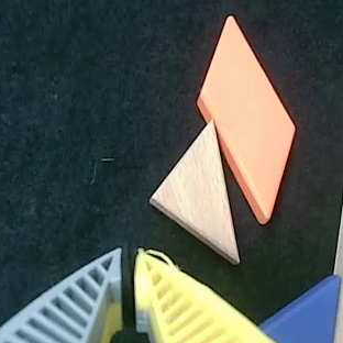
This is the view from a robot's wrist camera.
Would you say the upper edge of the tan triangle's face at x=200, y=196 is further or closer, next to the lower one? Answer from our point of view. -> further
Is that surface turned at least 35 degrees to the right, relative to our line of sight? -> no
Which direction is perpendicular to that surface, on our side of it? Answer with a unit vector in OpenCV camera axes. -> x=0.17, y=-0.25, z=-0.95
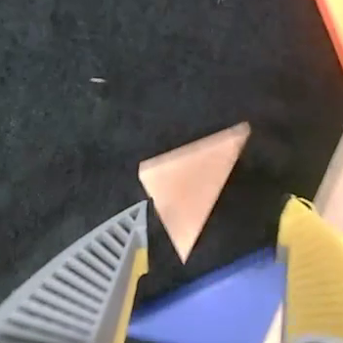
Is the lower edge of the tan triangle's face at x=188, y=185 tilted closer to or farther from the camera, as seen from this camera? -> farther
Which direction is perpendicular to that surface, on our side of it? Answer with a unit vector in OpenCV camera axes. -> x=0.05, y=0.31, z=-0.95
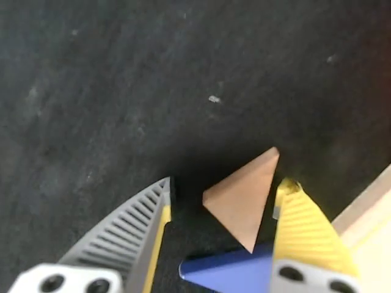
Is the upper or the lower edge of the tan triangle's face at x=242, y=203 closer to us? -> upper
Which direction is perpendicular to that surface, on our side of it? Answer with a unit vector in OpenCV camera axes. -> x=0.07, y=0.38, z=-0.92
